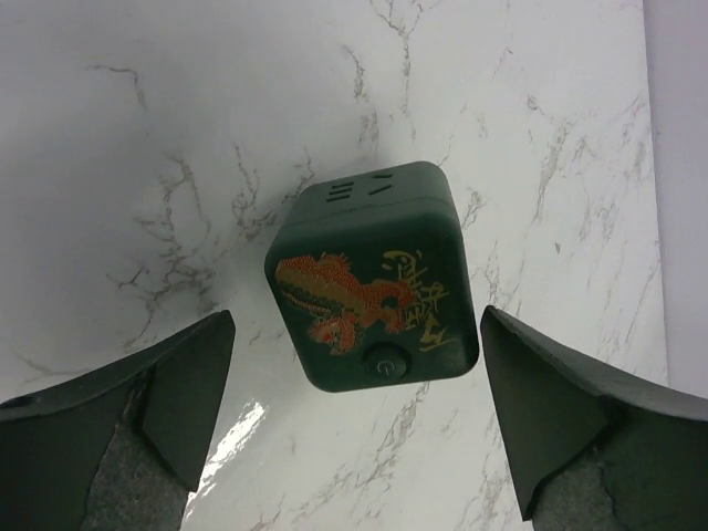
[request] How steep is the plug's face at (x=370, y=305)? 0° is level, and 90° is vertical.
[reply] 46°
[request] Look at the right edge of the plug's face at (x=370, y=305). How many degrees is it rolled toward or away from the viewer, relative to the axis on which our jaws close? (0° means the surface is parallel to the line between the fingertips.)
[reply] Toward the viewer by 5°
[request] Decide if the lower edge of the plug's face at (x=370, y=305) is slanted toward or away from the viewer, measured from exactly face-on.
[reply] Away from the viewer
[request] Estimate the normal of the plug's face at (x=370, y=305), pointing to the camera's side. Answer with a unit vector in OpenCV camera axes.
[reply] x=-0.09, y=0.47, z=-0.88
